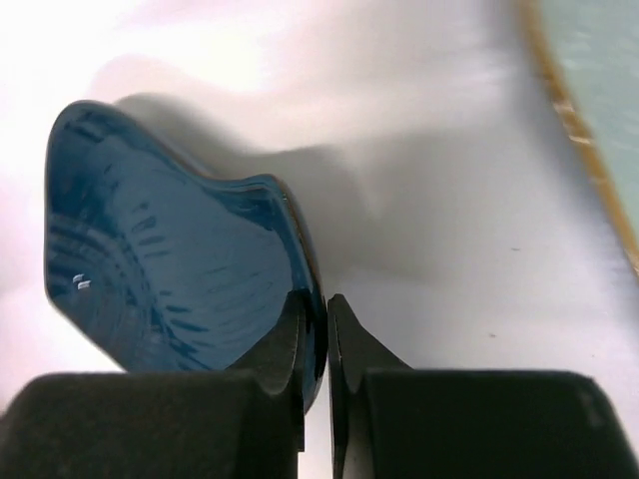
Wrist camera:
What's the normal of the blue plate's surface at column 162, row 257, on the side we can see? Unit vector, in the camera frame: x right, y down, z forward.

x=-0.43, y=0.24, z=-0.87

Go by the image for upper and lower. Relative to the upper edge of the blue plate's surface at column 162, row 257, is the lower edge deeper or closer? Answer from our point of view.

Deeper.

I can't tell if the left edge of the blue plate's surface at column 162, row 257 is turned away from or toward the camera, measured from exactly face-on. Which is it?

Away.

